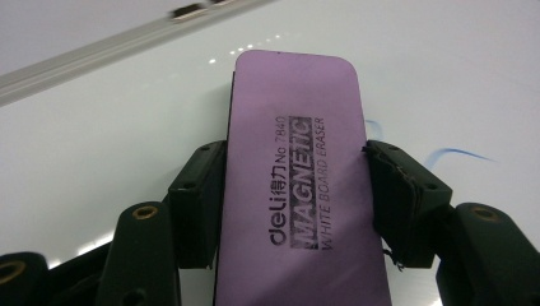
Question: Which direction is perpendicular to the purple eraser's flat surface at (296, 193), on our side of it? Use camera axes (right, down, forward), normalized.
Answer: (0.09, -0.39, -0.91)

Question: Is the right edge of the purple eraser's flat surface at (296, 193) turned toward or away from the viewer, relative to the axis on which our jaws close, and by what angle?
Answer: 5° away.

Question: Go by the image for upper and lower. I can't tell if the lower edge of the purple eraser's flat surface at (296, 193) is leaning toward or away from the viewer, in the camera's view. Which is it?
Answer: Toward.

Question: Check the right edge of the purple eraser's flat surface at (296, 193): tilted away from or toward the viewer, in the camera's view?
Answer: Away.

